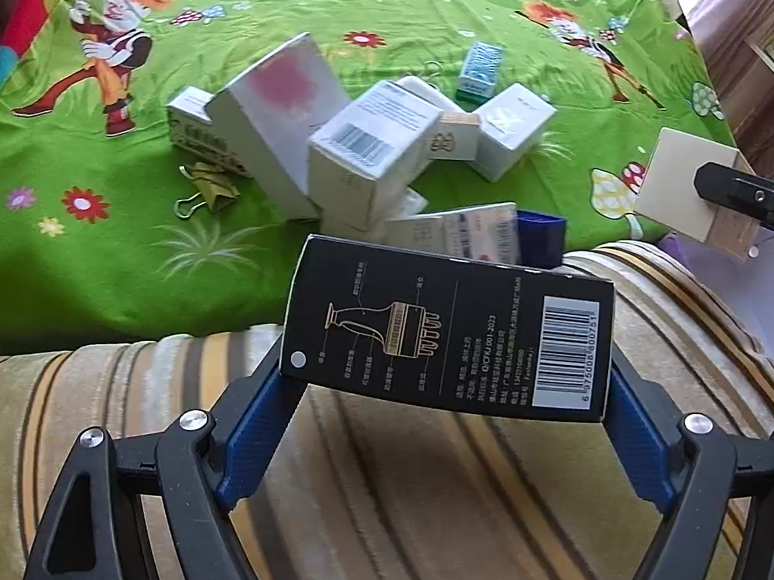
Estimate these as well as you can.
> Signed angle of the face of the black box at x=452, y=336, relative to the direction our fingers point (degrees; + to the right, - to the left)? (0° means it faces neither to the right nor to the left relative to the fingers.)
0
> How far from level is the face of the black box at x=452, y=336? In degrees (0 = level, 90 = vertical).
22°
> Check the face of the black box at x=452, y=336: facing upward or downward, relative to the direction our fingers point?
upward
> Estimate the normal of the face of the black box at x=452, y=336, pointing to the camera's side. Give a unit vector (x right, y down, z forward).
x=-0.13, y=-0.18, z=-0.97
